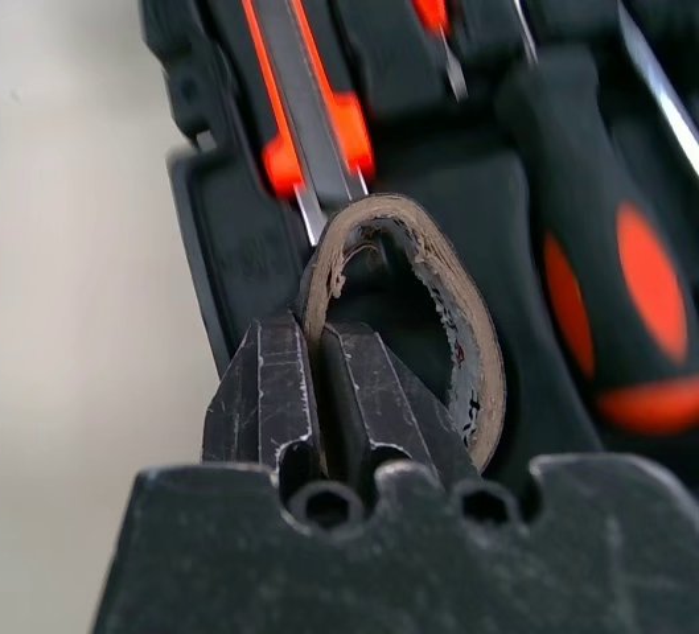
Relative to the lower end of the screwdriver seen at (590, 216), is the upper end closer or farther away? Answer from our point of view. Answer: farther away
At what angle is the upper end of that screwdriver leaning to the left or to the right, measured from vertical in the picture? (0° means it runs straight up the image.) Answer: 20° to the left
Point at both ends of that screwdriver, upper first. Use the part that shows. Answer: (512, 2) and (668, 434)
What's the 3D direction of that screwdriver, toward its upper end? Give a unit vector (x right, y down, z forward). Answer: x=-0.20, y=-0.95, z=0.23
